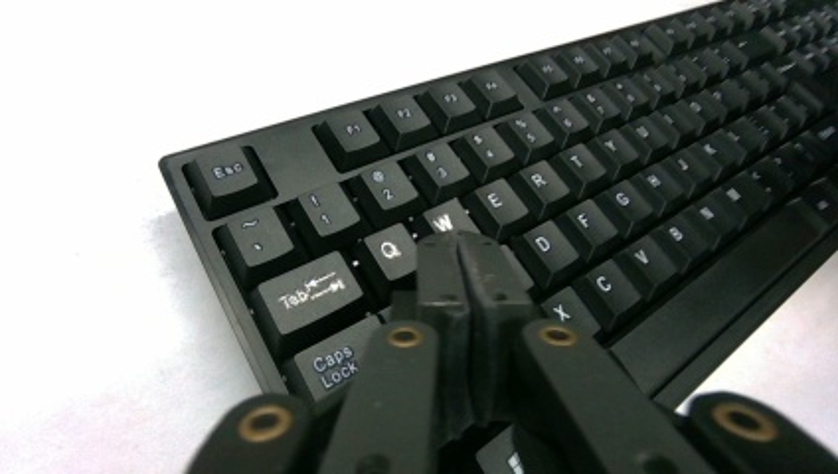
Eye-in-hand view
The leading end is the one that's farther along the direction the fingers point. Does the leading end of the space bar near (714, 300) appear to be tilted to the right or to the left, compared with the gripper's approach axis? to the right
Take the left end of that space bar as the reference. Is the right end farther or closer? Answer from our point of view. farther
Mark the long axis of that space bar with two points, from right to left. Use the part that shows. (816, 211) and (627, 376)
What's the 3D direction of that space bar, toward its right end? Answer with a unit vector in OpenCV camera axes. (0.82, -0.39, 0.43)
